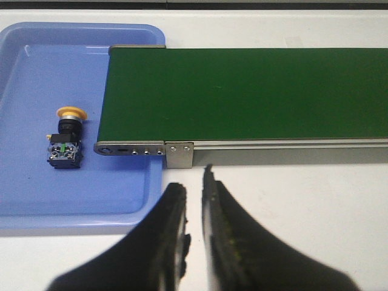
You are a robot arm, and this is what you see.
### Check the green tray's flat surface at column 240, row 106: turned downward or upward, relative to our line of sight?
Up.

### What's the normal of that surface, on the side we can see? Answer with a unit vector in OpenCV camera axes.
(0.02, -0.48, -0.88)

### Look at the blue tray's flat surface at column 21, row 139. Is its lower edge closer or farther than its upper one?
Closer.

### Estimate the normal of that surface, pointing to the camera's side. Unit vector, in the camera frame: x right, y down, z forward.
(0.03, -0.47, -0.88)

